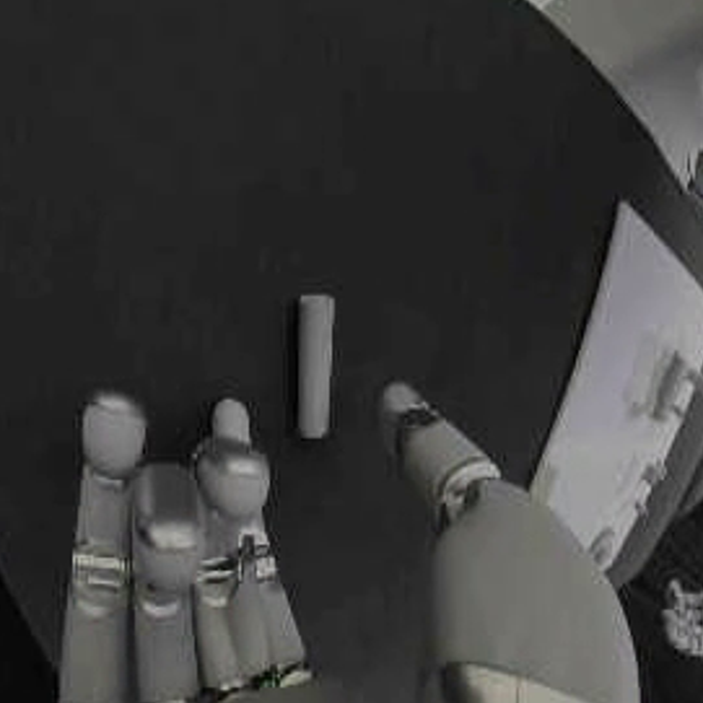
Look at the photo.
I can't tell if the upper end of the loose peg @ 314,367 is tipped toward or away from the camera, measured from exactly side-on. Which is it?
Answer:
toward
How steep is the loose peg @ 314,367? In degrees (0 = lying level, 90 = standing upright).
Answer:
1 degree
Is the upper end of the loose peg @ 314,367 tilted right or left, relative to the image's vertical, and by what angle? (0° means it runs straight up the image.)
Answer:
1 degree right
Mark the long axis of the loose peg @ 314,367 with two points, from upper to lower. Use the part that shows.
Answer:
316,294 and 312,439
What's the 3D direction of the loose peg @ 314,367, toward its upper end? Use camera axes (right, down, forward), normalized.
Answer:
(0.07, -0.96, -0.28)
